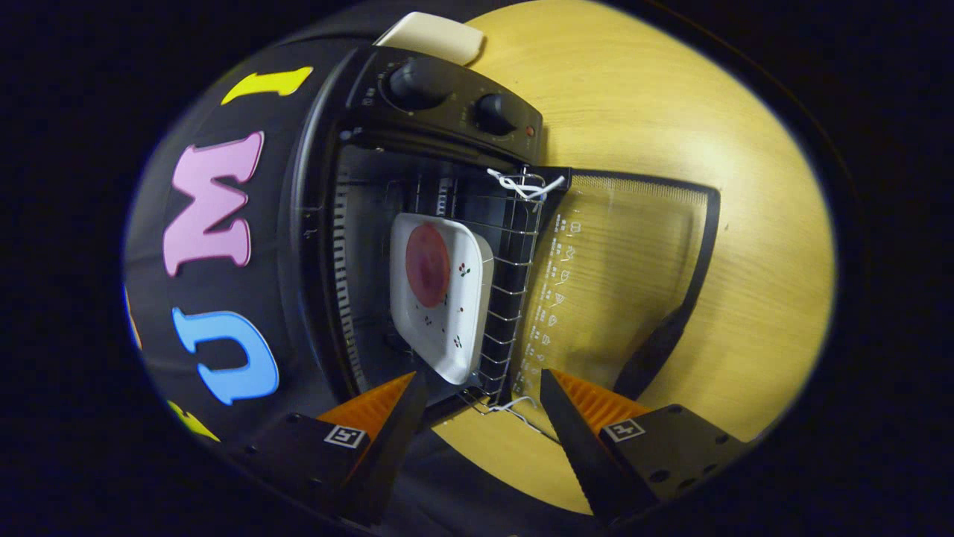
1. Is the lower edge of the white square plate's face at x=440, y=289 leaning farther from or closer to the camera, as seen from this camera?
farther from the camera
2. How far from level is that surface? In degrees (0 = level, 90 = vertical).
1 degree
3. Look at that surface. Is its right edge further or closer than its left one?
closer
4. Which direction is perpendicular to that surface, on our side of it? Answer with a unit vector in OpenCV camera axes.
x=-0.69, y=0.10, z=-0.72
